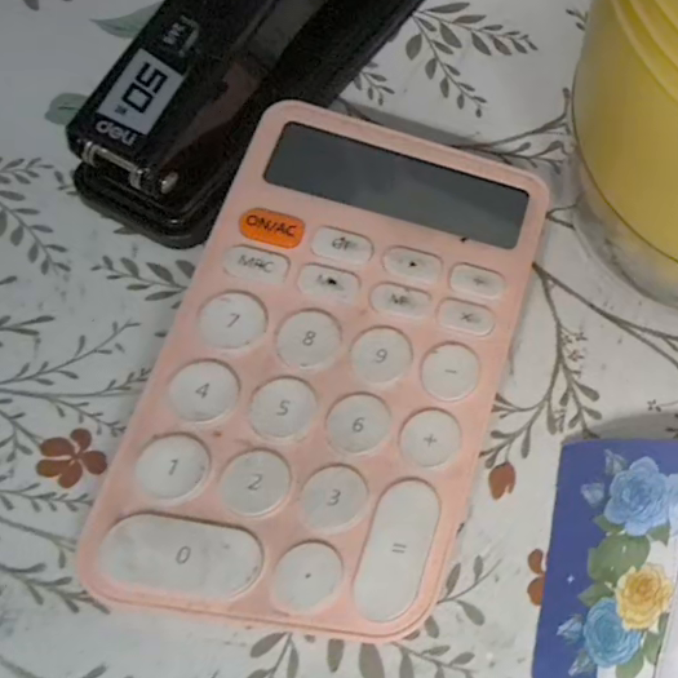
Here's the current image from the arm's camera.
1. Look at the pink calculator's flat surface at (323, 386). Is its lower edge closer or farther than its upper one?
closer
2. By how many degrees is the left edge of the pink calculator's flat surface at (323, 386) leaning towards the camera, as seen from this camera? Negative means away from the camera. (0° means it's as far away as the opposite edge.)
-7
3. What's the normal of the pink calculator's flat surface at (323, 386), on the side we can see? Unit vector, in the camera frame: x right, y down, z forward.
[-0.11, -0.28, -0.96]
